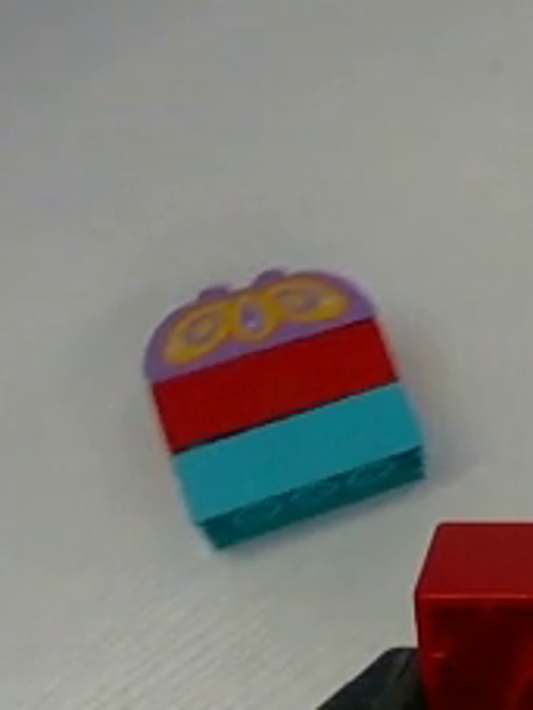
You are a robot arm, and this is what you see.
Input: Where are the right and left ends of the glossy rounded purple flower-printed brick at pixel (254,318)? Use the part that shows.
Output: (364,281) and (139,355)
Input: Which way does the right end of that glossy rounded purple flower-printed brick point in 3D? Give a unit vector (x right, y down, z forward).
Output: x=0.94, y=-0.34, z=0.02
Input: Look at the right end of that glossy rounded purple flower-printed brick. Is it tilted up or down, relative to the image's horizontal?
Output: Up
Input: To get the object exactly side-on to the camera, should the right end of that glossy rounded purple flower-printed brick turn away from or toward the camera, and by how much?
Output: Turn it toward the camera by 1°
